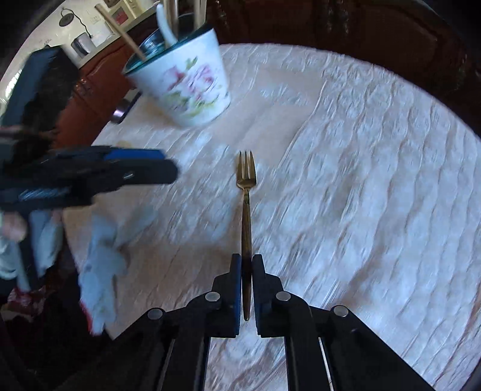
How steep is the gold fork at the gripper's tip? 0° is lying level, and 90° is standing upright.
7 degrees
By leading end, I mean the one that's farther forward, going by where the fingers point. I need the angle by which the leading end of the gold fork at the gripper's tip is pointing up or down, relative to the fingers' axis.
Up by 46 degrees
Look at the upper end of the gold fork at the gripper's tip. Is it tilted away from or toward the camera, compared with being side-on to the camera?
Away
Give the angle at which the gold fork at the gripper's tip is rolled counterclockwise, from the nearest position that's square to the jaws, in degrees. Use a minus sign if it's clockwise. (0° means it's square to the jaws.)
0
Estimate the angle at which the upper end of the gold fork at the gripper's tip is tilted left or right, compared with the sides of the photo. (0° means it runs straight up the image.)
Left by 1 degree
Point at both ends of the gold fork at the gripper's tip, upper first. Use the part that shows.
column 245, row 151 and column 247, row 320
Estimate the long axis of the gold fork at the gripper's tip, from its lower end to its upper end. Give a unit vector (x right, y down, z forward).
[0.01, -0.83, 0.56]
